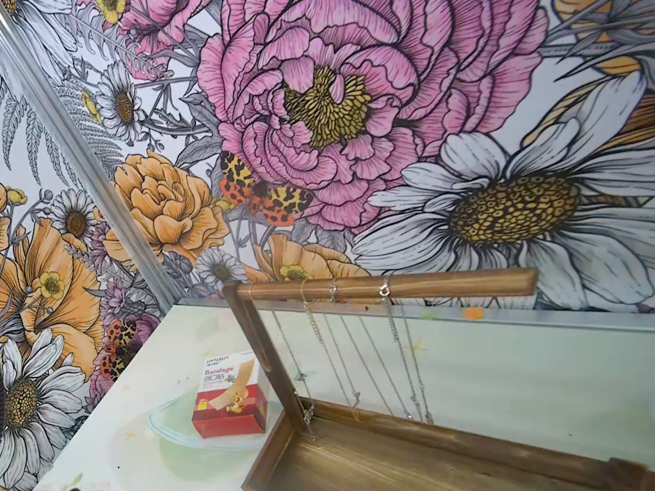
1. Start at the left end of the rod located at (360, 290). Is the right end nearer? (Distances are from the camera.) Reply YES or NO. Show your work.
Ends: right (536, 283); left (237, 294)
Axis, left to right (right, down, forward): [0.92, -0.06, -0.40]
Result: YES
